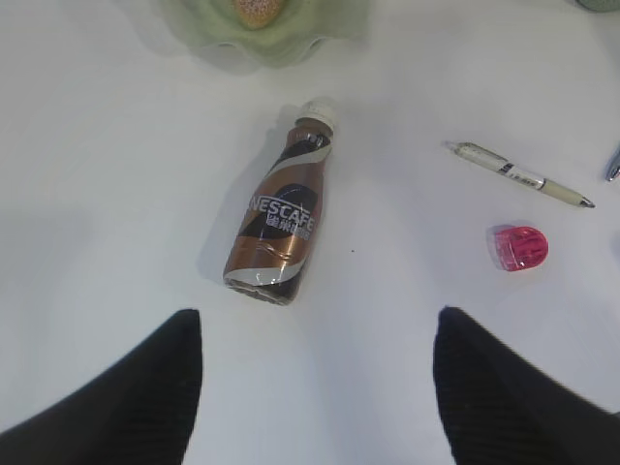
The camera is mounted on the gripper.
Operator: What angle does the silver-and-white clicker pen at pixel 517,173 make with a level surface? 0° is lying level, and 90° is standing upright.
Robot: 1 degree
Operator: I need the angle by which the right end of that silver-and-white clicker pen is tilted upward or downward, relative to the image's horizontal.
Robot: 24 degrees down
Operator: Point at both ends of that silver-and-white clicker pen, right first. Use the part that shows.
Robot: 593,207 and 448,143
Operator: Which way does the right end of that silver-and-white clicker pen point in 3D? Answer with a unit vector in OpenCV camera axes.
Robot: [0.92, 0.40, 0.05]
